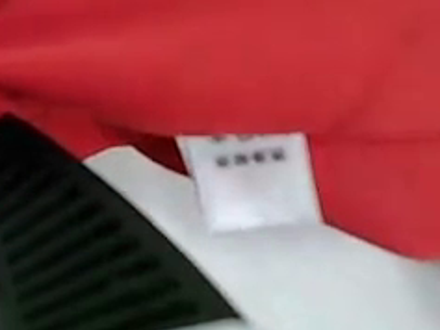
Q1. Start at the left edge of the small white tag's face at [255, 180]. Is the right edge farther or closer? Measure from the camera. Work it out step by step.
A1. Normal (right, down, forward): [0.24, 0.48, -0.84]
Result: Farther.

